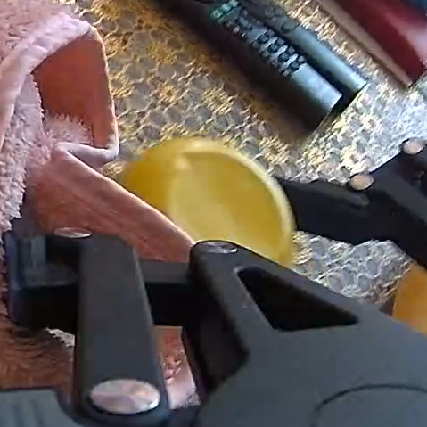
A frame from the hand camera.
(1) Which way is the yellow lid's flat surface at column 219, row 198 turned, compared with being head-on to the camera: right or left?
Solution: right
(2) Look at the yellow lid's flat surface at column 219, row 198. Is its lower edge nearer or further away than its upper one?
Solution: nearer
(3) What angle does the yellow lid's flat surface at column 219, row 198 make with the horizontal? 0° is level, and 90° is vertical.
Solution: 14 degrees
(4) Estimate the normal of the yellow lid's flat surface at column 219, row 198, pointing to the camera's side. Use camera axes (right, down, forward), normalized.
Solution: [0.41, -0.35, -0.84]
